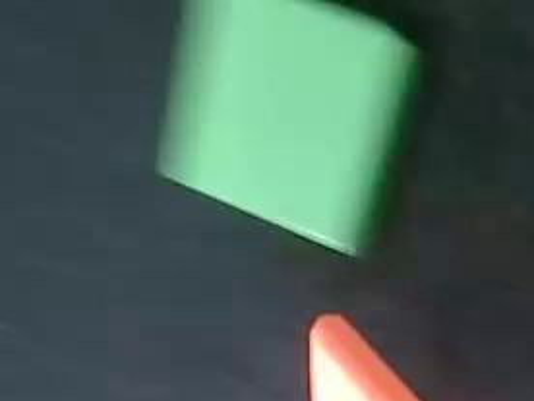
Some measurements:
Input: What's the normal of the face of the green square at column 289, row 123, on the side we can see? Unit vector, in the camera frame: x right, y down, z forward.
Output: x=-0.38, y=0.10, z=-0.92
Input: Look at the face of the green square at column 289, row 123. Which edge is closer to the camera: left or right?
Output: Right
